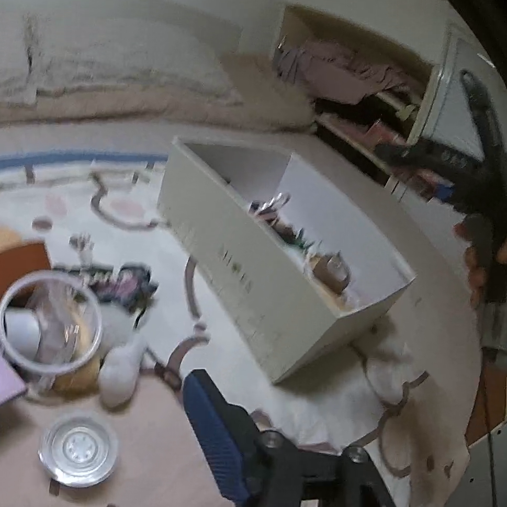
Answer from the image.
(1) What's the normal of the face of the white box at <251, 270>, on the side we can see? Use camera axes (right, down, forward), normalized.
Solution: [-0.69, 0.12, -0.72]
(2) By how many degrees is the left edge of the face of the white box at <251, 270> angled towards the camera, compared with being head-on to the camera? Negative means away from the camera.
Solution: -44
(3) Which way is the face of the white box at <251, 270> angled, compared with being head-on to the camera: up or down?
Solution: Down
